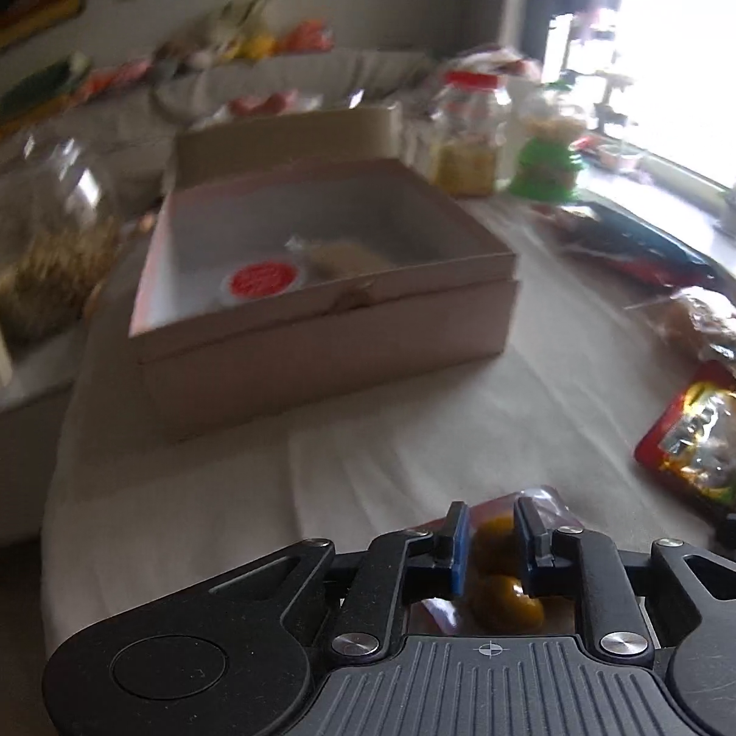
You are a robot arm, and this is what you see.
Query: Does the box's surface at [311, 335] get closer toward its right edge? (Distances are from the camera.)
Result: no
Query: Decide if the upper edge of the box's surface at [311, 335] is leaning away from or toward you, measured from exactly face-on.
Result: toward me
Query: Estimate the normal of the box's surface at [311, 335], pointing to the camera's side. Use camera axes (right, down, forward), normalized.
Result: [0.30, 0.55, -0.78]
